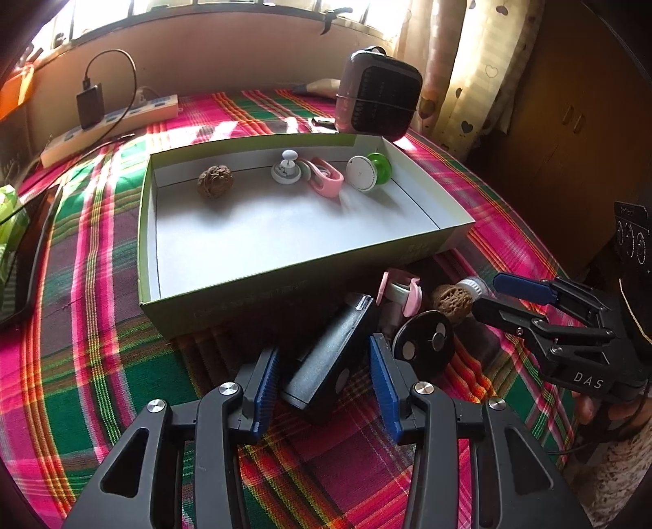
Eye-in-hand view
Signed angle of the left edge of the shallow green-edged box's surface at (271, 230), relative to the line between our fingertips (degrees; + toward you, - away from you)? 13
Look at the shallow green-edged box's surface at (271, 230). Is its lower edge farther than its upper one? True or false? False.
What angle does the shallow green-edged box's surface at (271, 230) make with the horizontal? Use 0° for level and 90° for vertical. 1°.
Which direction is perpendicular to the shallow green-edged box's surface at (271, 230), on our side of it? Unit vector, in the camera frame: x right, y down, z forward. (0.23, -0.61, -0.76)
